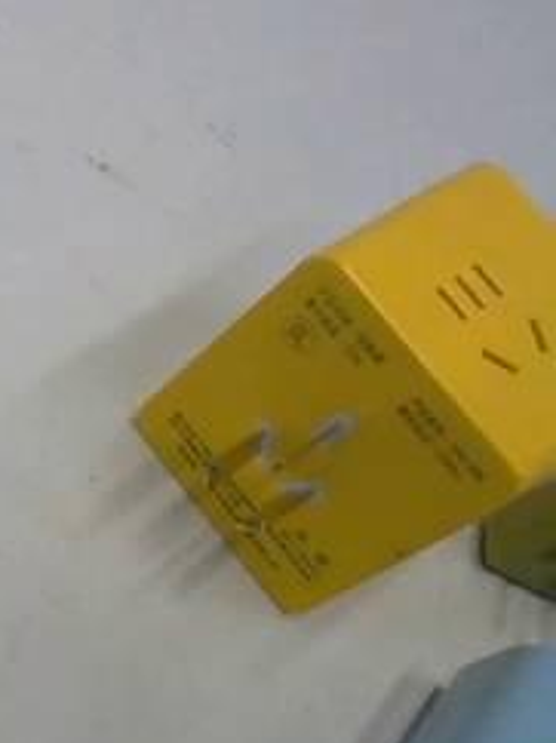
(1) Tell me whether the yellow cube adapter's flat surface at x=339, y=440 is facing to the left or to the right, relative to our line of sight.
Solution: left
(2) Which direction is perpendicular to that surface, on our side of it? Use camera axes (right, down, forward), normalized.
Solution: [-0.49, 0.32, -0.81]
